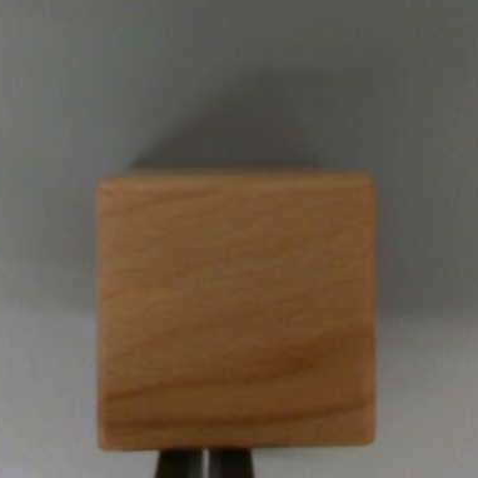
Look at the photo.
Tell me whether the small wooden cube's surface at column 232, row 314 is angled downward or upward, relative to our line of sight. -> downward
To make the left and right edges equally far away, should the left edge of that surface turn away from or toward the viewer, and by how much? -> turn it away from the viewer by 1 degree
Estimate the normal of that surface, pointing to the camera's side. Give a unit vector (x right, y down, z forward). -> (0.03, 0.12, -0.99)
